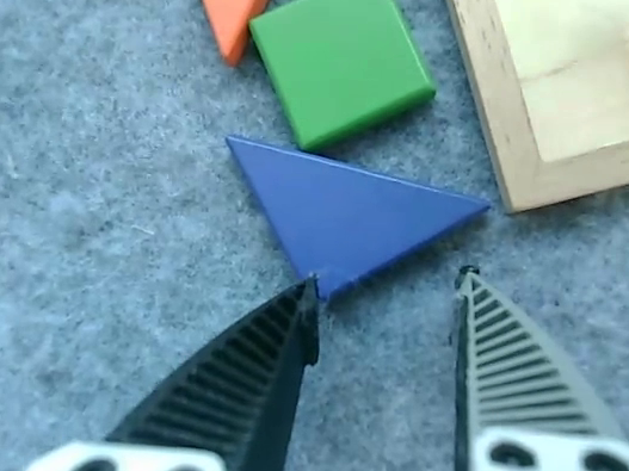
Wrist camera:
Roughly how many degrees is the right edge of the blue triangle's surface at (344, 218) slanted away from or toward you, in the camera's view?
5° toward me
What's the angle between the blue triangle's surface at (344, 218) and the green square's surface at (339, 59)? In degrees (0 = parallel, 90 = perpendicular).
1°
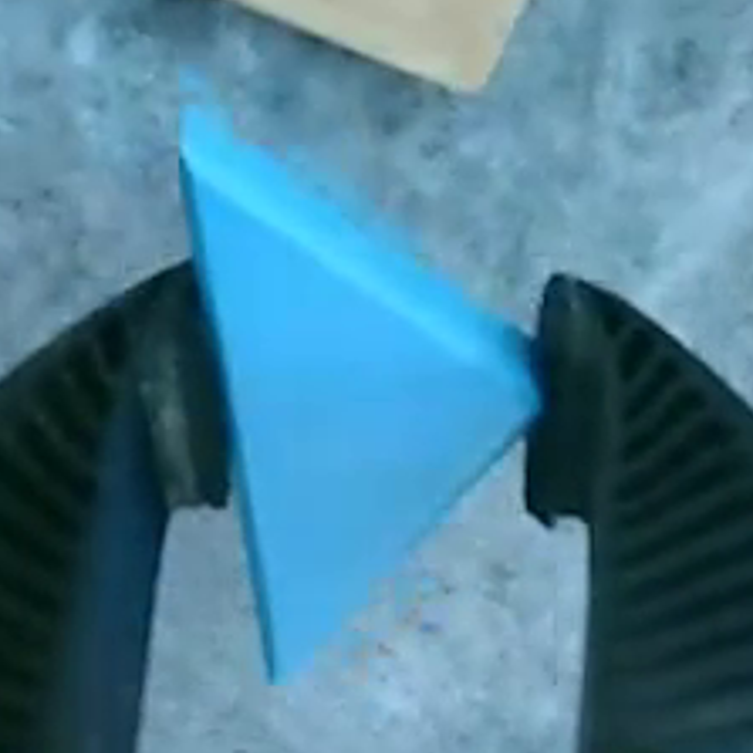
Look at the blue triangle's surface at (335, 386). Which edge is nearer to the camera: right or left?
the left edge
